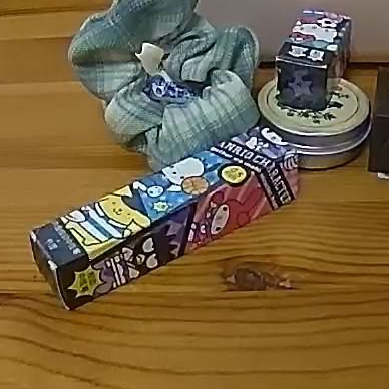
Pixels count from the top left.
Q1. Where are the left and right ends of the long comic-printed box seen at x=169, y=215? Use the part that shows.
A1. x=44, y=278 and x=294, y=151

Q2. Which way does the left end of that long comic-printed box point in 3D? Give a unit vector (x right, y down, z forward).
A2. [-0.82, 0.41, -0.40]

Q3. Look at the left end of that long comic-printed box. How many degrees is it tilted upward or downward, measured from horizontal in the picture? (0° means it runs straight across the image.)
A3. Downward by 27°.

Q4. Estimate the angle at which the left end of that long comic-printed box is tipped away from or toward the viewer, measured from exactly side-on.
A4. Toward the viewer by 22°.

